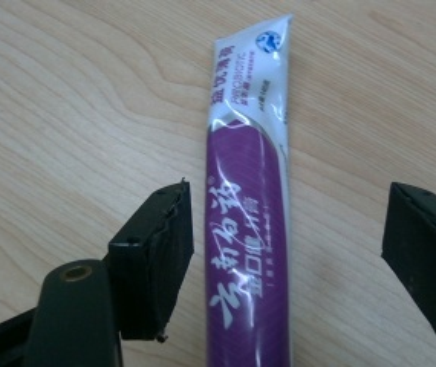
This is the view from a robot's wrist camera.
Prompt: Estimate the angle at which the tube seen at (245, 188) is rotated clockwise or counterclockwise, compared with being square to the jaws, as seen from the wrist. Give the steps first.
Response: Ends: upper (248, 12); lower (243, 366)
Axis, lower to upper (right, down, forward): [0.05, -0.92, 0.38]
Fingers: [0.12, -0.31, 0.94]
Result: 0°

